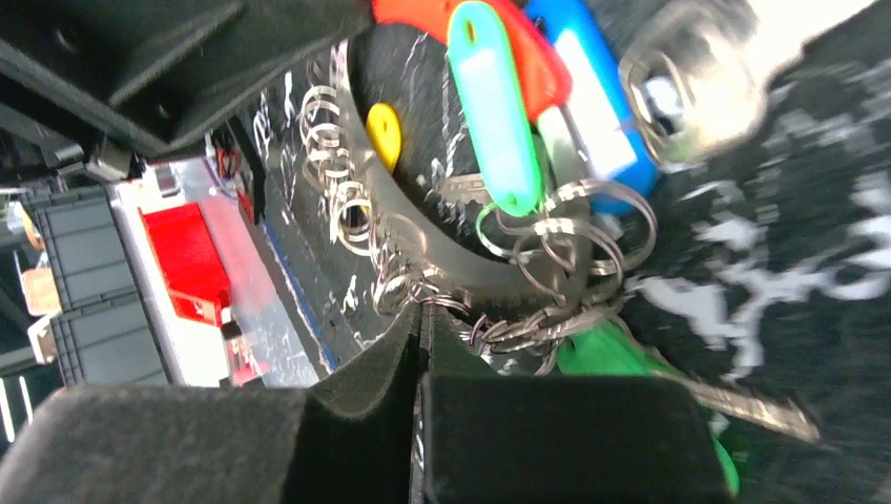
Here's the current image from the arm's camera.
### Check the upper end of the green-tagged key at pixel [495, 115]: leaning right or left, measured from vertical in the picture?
Left.

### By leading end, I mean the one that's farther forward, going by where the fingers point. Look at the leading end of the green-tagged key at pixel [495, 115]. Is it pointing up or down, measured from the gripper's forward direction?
Up.

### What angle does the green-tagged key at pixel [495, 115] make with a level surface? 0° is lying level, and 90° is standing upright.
2°.

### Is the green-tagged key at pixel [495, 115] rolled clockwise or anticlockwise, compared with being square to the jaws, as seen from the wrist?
Anticlockwise.

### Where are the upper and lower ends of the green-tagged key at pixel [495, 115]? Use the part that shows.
[466, 1] and [521, 216]

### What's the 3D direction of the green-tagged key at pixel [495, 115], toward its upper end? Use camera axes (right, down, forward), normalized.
x=-0.27, y=-0.94, z=-0.18

